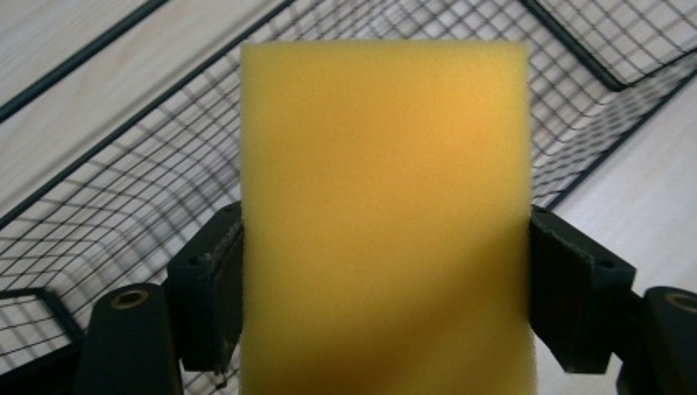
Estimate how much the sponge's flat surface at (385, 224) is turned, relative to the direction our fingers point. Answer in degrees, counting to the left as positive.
-1
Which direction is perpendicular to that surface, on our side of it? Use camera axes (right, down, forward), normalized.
[0.02, 0.01, -1.00]
